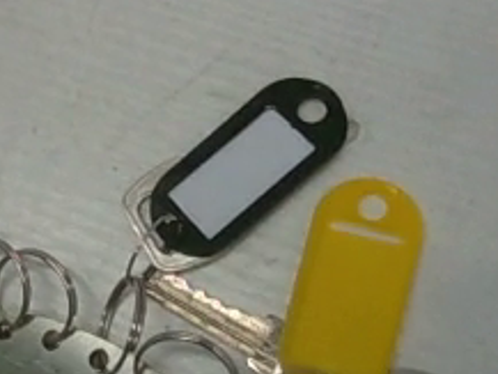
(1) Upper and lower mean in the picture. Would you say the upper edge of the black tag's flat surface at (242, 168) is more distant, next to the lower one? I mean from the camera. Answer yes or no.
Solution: yes
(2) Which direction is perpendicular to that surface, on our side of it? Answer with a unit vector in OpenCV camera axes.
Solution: [-0.06, -0.21, -0.98]
